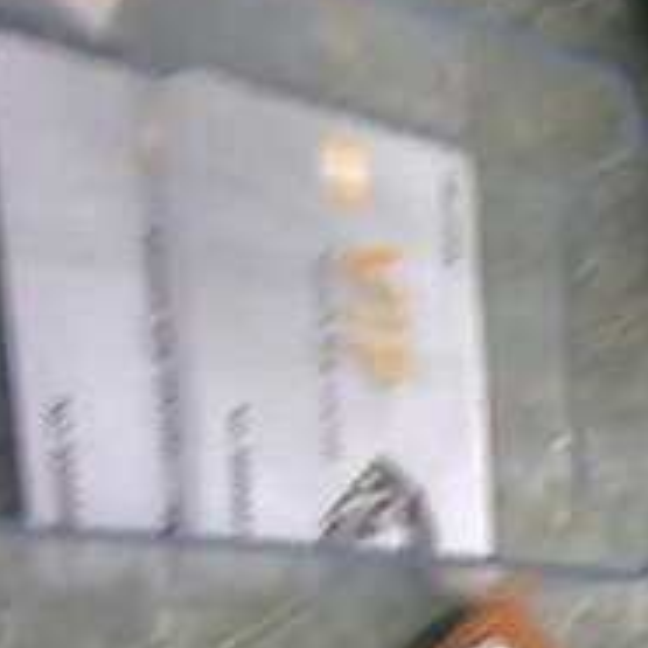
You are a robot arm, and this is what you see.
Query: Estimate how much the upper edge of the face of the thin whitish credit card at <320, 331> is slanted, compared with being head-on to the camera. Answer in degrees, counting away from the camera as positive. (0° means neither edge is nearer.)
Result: 15
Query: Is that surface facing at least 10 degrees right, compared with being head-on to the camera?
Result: yep
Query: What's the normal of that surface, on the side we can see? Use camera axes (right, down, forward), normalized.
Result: (0.50, -0.22, -0.84)
